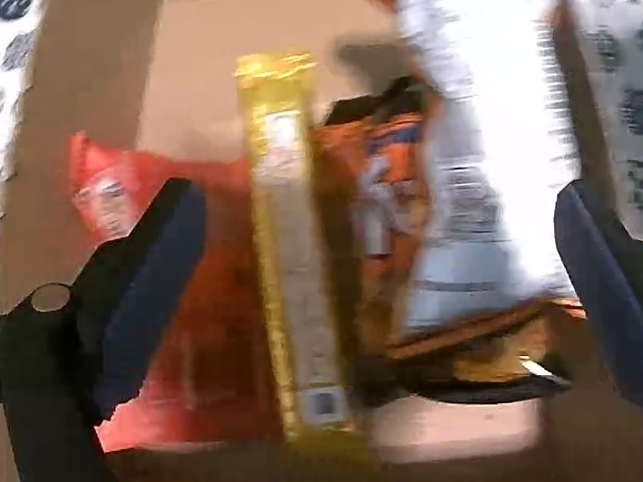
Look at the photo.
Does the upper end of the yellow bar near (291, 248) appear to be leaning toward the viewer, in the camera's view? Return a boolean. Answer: False
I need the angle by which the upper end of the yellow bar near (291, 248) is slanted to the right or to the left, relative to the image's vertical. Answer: 6 degrees left
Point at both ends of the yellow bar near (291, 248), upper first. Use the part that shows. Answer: (276, 52) and (315, 440)
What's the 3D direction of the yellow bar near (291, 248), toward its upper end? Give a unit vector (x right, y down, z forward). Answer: [-0.11, -0.97, 0.22]
